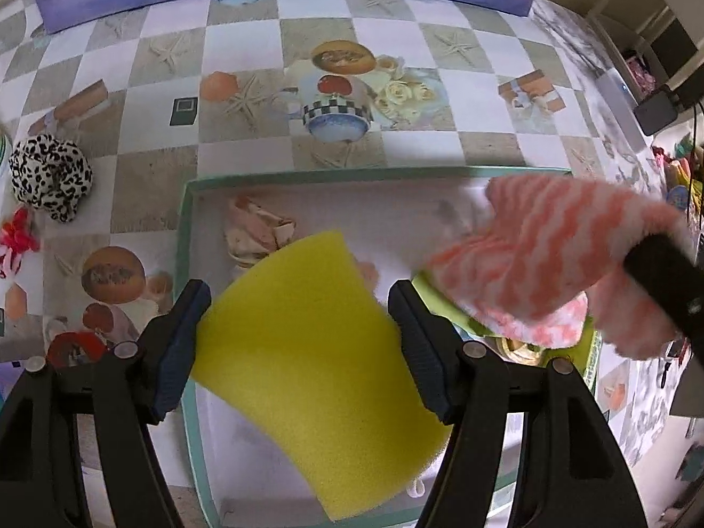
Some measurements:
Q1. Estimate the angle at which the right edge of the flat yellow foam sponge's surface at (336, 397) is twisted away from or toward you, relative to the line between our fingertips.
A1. away by 3°

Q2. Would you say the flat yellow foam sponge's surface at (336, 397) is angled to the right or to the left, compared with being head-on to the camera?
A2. right

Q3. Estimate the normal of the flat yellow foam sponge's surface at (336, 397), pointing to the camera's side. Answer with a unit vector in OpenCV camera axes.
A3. [0.22, -0.23, -0.95]

